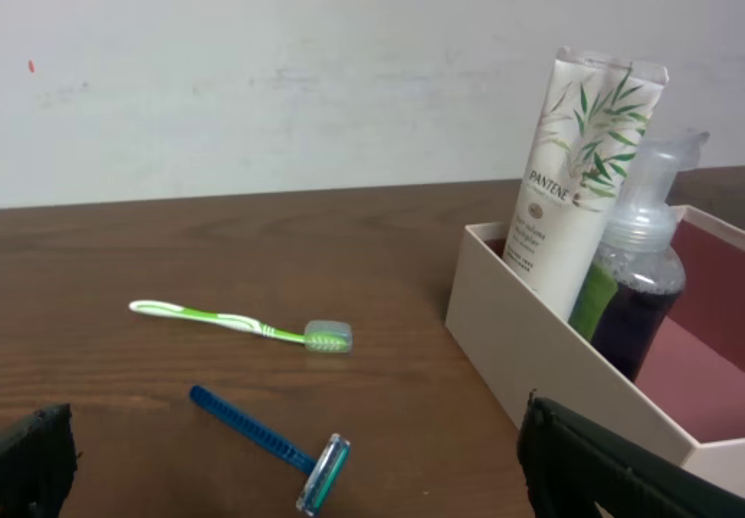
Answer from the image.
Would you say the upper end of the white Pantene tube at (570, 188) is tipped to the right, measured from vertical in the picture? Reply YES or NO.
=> YES
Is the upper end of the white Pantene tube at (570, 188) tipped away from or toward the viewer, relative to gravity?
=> away
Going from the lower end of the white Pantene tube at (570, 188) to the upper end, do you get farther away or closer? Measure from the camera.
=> closer
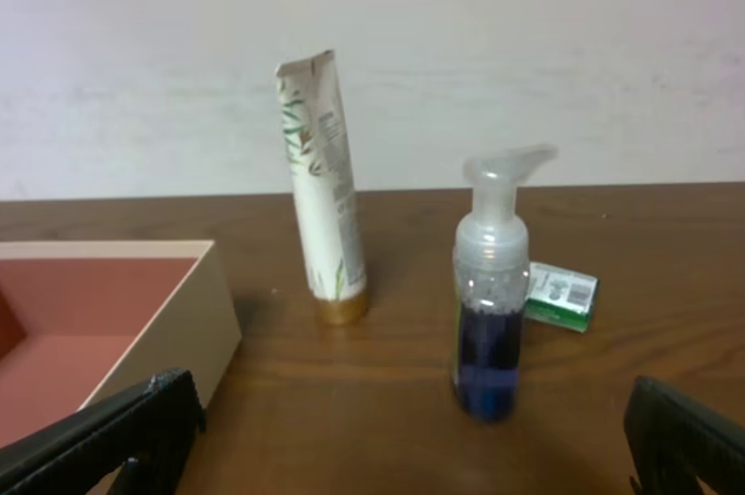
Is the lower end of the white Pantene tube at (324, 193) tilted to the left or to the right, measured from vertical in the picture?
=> right
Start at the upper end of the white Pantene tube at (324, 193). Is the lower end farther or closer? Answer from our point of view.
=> farther
